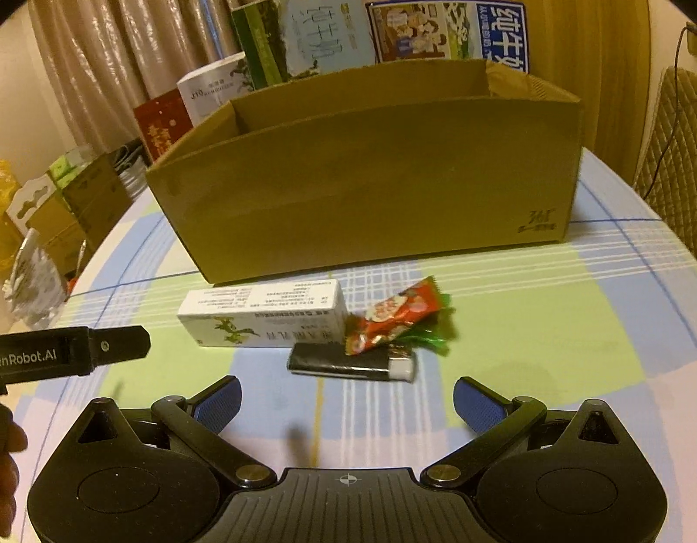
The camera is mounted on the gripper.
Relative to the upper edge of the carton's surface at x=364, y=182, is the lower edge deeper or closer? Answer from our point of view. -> deeper
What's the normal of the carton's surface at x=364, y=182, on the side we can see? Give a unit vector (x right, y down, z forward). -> [-0.02, 0.70, -0.71]
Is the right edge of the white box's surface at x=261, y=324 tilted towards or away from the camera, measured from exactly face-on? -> towards
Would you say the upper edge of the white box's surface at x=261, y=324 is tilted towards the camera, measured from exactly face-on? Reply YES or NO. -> YES
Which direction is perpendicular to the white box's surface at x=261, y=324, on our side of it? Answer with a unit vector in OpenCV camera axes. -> [-0.13, 0.59, -0.80]
